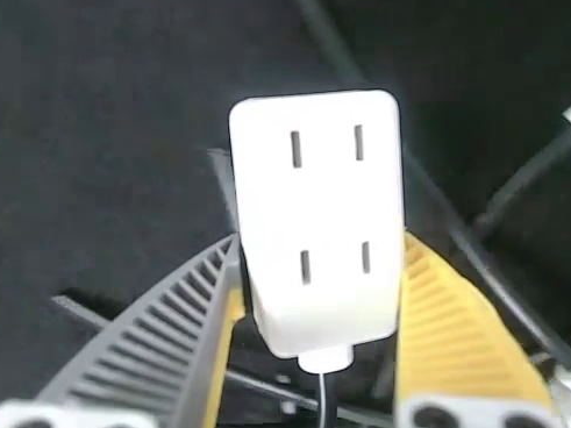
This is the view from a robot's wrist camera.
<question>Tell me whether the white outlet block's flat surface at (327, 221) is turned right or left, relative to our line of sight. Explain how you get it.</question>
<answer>Normal (right, down, forward): [0.10, 0.27, -0.96]
Result: right</answer>
